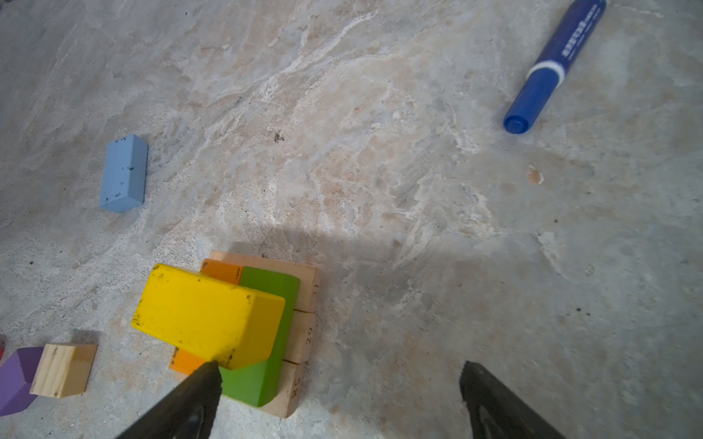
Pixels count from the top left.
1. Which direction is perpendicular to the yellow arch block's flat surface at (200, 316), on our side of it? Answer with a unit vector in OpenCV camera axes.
x=-0.20, y=-0.34, z=-0.92
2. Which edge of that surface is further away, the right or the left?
left
